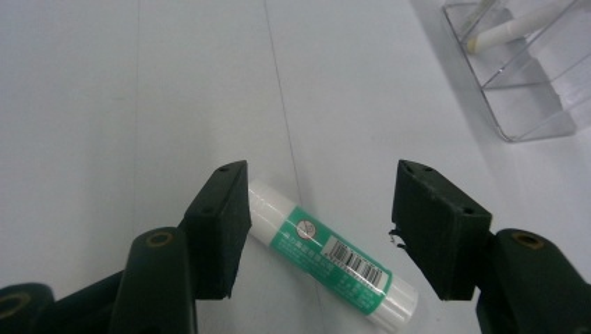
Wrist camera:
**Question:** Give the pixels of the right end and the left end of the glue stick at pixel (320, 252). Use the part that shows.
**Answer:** (410, 316) and (241, 196)

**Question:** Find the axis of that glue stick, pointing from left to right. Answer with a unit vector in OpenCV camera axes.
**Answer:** [0.82, 0.55, -0.15]

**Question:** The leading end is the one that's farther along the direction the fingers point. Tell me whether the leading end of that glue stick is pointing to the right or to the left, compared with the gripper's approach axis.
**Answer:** left

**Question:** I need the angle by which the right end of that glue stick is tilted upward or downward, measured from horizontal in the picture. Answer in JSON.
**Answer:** {"direction": "down", "degrees": 35}

